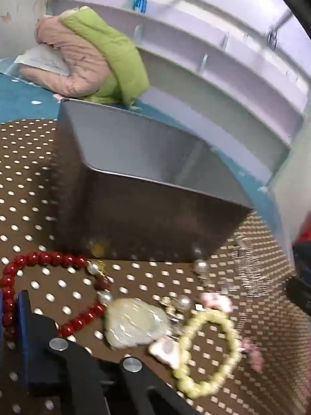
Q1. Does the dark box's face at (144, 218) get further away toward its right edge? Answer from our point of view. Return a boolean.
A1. True

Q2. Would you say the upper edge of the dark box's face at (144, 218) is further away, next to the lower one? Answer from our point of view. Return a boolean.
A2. False

